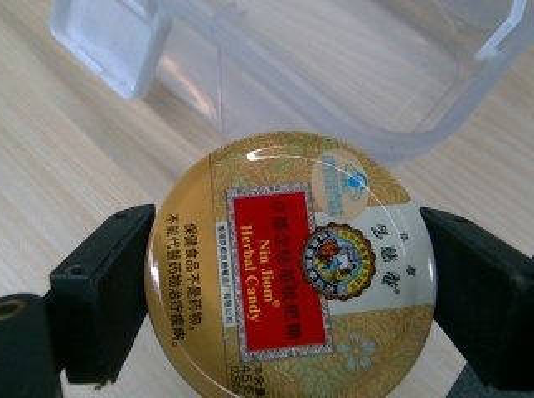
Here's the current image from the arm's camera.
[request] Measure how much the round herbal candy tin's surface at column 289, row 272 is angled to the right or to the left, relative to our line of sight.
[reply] Right by 6°
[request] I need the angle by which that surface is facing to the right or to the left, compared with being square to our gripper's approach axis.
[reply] 0°
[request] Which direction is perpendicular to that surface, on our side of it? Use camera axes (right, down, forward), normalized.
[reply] (0.05, -0.21, -0.98)
